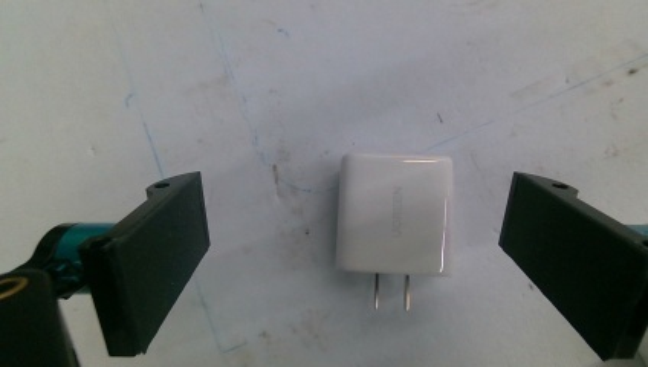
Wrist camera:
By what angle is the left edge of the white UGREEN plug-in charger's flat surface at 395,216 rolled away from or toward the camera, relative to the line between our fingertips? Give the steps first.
Normal (right, down, forward): x=-0.08, y=-0.13, z=-0.99
Line between the fingertips: x=1.00, y=0.00, z=0.00
Result: 5 deg away

